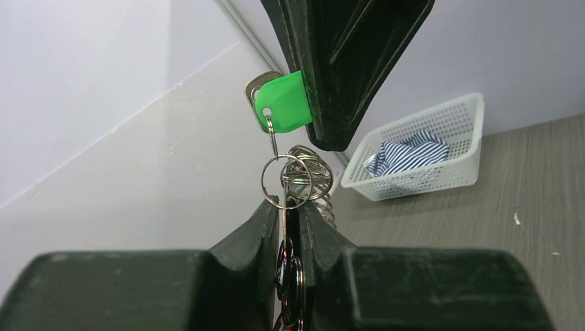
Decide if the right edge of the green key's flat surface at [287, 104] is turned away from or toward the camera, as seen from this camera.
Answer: Away
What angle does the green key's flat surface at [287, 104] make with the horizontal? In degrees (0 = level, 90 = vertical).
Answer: 90 degrees
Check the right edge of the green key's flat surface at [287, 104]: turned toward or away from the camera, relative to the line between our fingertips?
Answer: Away
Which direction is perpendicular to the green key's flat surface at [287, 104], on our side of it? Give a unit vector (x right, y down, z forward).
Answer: x=0.51, y=-0.03, z=-0.86
